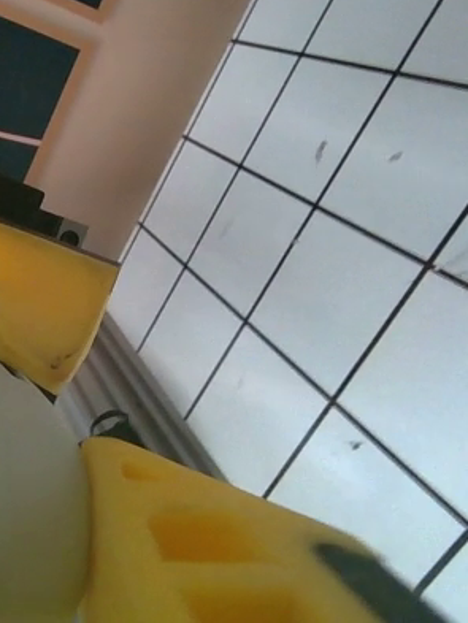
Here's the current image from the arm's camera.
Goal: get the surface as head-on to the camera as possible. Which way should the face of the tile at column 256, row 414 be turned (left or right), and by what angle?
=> turn it 46 degrees right
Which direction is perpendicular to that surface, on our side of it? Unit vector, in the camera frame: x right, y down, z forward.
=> (-0.73, -0.23, -0.64)
